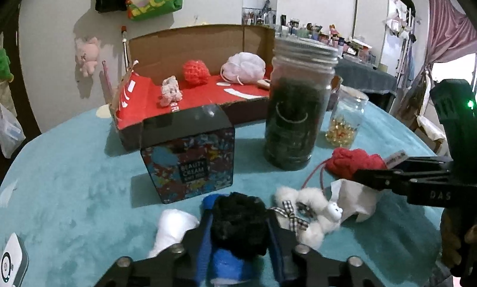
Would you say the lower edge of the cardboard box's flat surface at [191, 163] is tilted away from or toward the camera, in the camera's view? away
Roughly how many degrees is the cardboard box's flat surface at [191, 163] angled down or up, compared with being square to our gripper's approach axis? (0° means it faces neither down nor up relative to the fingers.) 32 degrees down
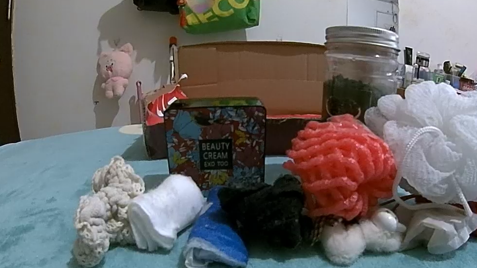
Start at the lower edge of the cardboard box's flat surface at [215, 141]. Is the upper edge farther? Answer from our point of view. no
